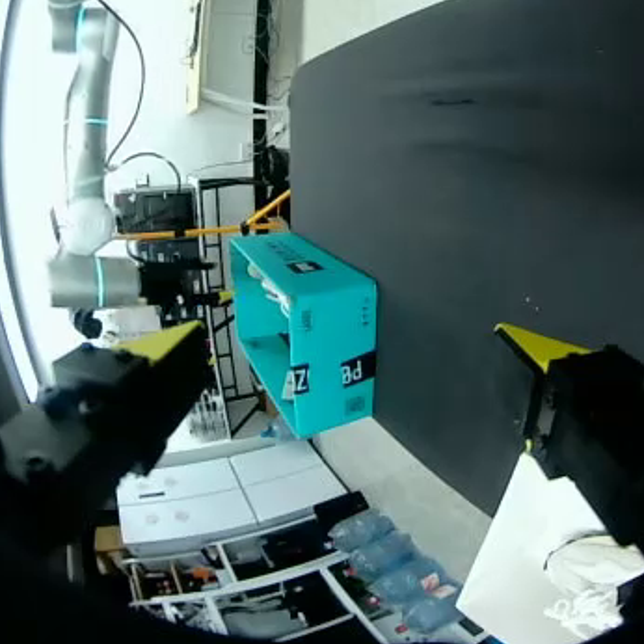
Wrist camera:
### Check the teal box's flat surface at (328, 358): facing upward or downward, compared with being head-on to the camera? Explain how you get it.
Normal (right, down, forward): (0.45, 0.38, -0.81)
Result: down

